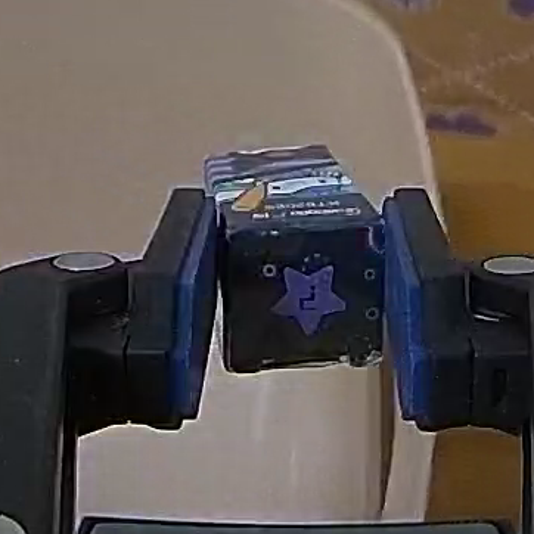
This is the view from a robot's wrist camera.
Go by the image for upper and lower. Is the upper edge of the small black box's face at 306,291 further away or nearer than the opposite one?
nearer
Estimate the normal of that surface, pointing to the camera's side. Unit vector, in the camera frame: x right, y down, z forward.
[-0.01, 0.32, -0.95]
